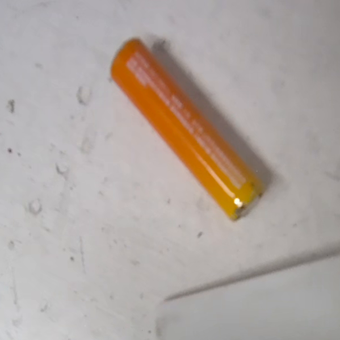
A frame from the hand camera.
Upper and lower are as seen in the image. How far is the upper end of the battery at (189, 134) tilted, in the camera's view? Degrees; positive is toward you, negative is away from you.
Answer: -21
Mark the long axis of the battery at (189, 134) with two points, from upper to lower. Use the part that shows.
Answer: (118, 50) and (250, 207)
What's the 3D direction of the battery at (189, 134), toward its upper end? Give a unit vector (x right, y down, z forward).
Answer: (-0.66, -0.68, 0.32)
